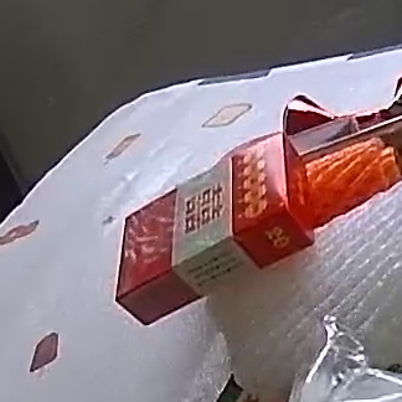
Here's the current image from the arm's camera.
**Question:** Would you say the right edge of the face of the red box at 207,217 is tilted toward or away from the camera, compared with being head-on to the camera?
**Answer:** toward

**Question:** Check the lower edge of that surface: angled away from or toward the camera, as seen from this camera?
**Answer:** toward

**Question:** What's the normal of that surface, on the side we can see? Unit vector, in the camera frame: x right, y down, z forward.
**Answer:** (-0.57, -0.63, -0.53)

